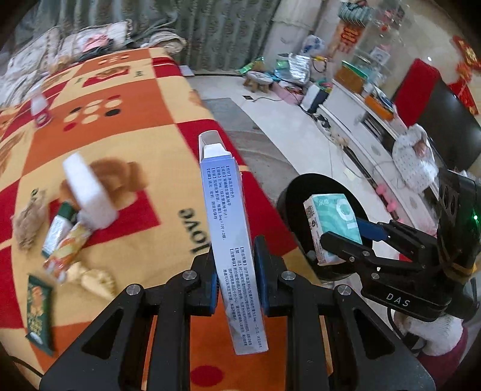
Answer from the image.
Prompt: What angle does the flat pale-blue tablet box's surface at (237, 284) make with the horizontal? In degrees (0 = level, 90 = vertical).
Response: 30 degrees

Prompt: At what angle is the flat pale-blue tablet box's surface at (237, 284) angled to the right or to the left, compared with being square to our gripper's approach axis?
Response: left by 1 degree

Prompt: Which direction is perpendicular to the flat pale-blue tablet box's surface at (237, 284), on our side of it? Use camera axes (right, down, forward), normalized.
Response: (0.01, -0.15, -0.99)

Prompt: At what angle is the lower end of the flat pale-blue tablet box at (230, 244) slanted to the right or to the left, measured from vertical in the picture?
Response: right by 10 degrees

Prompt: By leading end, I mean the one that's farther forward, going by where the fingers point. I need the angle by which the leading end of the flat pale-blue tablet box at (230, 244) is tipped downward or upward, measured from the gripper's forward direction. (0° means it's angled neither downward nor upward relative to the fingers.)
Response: up by 67 degrees

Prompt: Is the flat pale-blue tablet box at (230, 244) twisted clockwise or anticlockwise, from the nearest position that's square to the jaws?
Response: anticlockwise

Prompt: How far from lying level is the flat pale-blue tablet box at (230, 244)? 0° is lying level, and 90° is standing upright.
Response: 24 degrees

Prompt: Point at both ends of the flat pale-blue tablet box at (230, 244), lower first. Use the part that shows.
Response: (251, 354) and (213, 130)

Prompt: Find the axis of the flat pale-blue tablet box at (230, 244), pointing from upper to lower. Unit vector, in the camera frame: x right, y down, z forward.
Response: (0.16, 0.98, -0.13)

